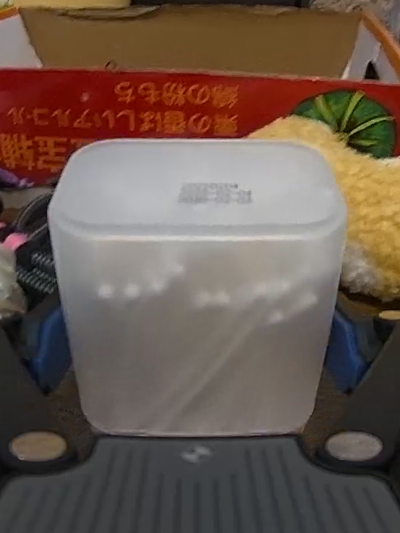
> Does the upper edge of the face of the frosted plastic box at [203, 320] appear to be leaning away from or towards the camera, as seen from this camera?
towards
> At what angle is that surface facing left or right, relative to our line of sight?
1° right
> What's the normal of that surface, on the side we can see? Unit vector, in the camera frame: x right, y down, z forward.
(0.01, 0.54, -0.84)
